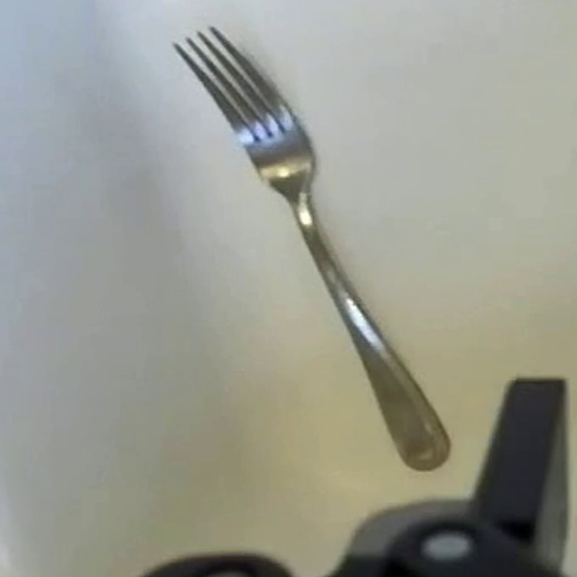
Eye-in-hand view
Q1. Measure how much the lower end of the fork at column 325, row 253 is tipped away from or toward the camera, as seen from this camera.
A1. Away by 7 degrees

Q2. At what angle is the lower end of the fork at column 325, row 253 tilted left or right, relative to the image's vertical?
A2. Right by 26 degrees

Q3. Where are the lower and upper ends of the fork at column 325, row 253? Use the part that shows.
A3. column 431, row 469 and column 213, row 25

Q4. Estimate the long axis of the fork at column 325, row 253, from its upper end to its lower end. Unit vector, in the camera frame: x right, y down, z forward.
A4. x=0.43, y=0.89, z=0.14

